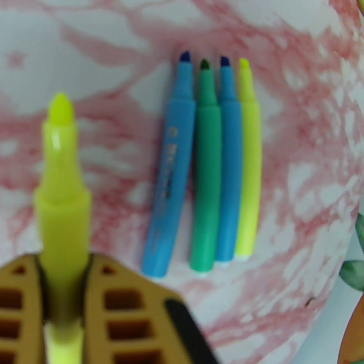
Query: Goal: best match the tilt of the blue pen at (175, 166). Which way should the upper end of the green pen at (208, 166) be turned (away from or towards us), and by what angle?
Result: Turn it away from us by 4°.
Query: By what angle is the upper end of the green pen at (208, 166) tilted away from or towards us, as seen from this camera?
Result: Towards by 7°.
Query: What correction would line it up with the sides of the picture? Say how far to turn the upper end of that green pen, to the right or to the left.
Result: Turn it left by 1°.
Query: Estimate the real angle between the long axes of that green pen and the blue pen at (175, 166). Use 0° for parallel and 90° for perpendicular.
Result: 9°.
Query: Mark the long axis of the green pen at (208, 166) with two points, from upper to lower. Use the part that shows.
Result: (202, 59) and (200, 272)
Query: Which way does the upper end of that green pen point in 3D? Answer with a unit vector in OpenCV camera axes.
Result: (0.00, -0.99, -0.16)
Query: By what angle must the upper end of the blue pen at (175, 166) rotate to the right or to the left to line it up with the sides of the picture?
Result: Turn it left by 8°.
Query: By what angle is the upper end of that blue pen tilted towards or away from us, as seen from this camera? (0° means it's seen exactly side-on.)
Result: Towards by 3°.
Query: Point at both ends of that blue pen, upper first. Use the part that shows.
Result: (184, 52) and (152, 277)
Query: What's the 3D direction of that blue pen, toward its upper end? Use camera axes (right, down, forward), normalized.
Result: (0.14, -0.98, -0.10)
